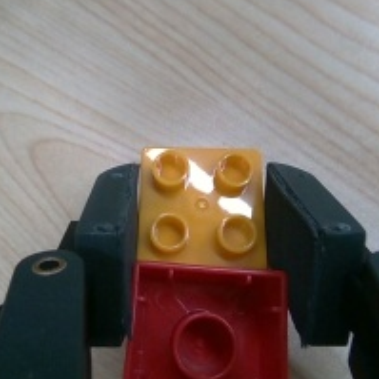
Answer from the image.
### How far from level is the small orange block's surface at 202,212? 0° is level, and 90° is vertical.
2 deg

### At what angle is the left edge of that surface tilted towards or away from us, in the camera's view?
6 deg towards

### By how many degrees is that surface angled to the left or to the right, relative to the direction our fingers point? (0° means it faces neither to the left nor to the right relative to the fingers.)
1 deg right

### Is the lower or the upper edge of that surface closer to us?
lower

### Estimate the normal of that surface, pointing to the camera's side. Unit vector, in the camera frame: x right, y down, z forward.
x=0.07, y=-0.32, z=-0.94

